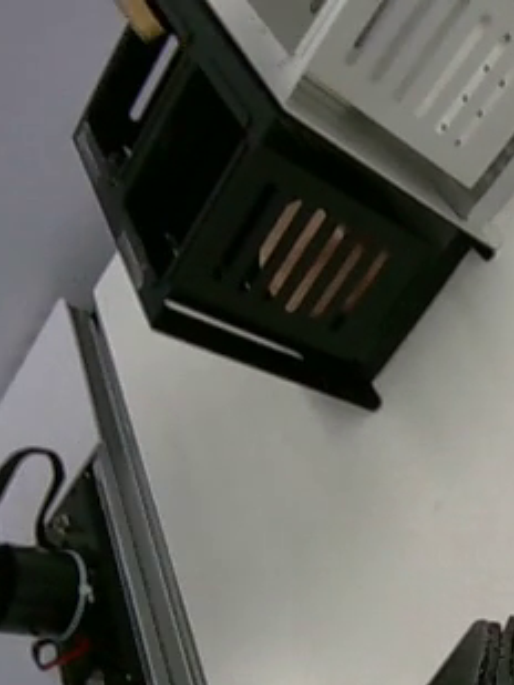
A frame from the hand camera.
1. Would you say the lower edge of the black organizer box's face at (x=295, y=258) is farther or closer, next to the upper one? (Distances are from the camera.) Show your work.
Normal (right, down, forward): [0.34, 0.57, -0.74]
Result: farther
